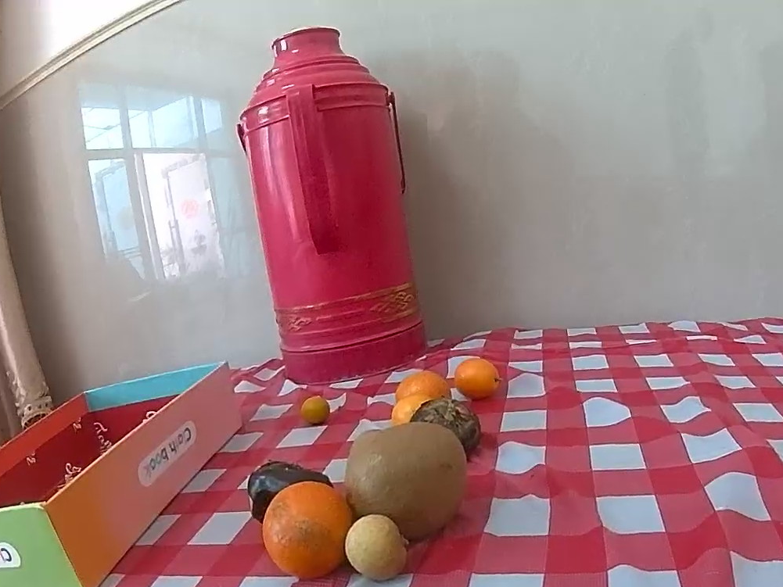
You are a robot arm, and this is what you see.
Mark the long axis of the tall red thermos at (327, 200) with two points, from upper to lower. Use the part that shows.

(301, 28) and (360, 375)

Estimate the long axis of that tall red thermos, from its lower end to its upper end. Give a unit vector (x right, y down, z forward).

x=-0.17, y=-0.98, z=-0.12

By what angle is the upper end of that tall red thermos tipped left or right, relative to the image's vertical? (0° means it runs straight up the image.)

10 degrees left

